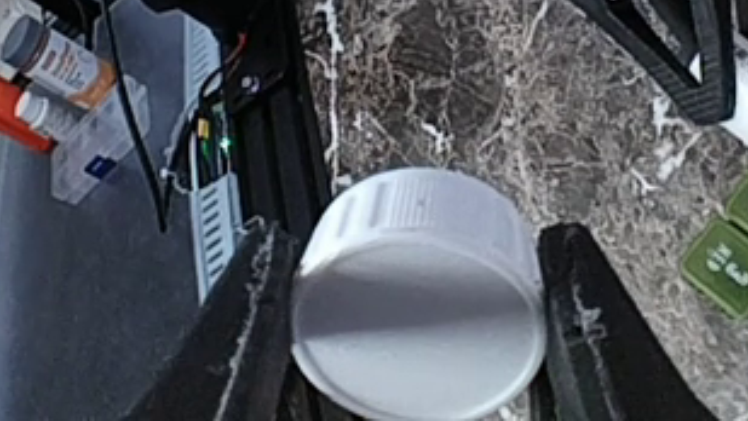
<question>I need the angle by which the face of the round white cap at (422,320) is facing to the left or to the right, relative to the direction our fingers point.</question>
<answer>7 deg left</answer>
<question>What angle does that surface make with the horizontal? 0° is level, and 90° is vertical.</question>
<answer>62 deg</answer>
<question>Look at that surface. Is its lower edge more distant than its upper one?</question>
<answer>yep</answer>
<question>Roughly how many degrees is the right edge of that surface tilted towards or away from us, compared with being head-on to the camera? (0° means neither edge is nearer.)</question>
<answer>9 deg towards</answer>
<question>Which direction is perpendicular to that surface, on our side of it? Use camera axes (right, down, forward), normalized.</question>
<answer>[-0.17, 0.59, -0.79]</answer>
